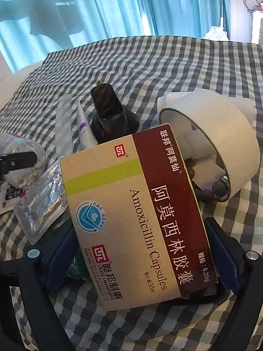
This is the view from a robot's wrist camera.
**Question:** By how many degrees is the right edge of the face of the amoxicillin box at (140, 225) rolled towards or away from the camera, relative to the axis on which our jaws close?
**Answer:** towards the camera by 4 degrees

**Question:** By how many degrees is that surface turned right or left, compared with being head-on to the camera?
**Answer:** left by 5 degrees

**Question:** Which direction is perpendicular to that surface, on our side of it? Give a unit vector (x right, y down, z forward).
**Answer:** (-0.13, -0.16, -0.98)

